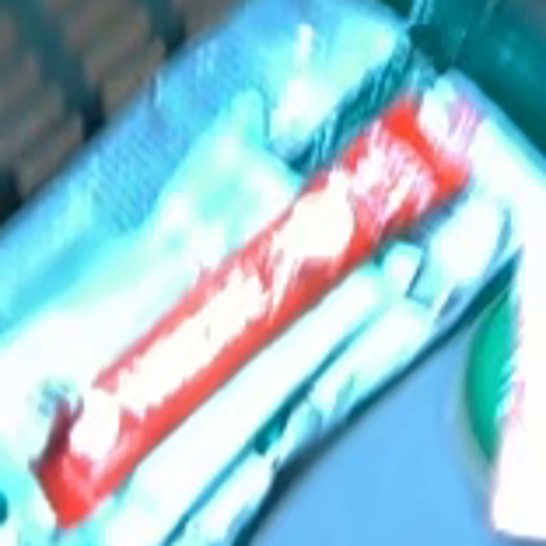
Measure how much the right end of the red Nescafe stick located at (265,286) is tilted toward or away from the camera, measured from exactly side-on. away by 11°
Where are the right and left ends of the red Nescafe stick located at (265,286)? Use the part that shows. (469,105) and (33,493)
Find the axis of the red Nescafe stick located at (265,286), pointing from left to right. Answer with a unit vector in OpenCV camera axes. [0.74, -0.64, 0.20]
